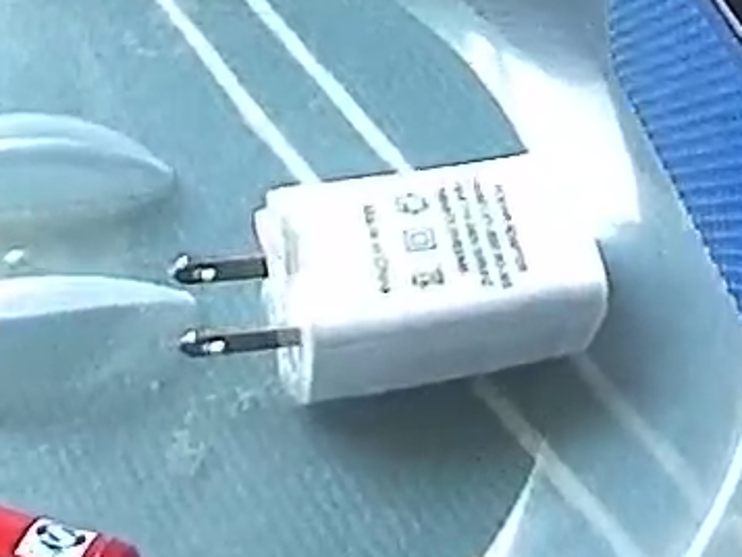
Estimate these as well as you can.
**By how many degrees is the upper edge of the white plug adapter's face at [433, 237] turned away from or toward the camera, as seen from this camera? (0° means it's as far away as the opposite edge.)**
33 deg away from the camera

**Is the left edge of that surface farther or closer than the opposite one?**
Closer

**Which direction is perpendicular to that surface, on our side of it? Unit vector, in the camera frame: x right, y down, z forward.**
(0.09, -0.51, -0.85)

